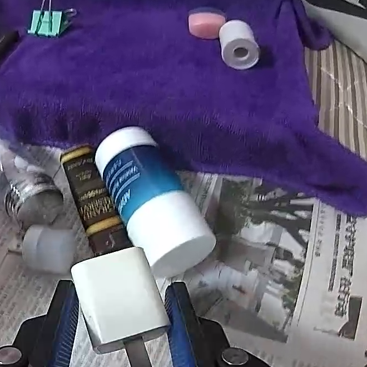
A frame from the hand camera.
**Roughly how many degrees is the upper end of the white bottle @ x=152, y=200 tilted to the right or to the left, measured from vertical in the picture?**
to the left by 29 degrees

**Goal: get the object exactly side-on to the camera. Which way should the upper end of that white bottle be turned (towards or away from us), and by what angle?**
turn it towards us by 31 degrees

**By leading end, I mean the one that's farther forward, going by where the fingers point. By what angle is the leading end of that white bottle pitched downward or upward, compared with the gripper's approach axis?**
upward by 41 degrees

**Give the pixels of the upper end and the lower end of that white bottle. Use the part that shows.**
x=114, y=132 and x=190, y=268

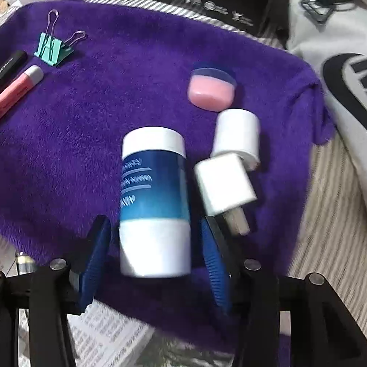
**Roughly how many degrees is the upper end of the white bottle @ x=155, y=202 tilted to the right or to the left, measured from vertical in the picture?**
to the left by 2 degrees

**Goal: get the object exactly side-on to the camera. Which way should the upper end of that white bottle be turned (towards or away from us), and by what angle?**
turn it towards us by 16 degrees

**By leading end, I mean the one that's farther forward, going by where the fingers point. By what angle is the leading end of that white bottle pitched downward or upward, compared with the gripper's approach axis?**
upward by 52 degrees

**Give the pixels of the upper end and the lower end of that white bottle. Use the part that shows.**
x=153, y=126 and x=158, y=277

